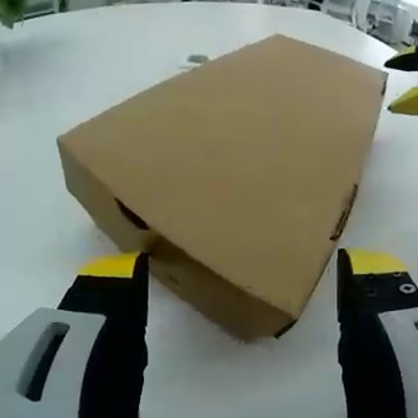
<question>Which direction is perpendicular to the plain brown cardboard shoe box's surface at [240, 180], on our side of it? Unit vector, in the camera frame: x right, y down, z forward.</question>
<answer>x=0.06, y=-0.59, z=-0.81</answer>
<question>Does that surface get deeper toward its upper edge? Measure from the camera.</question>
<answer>Yes.</answer>
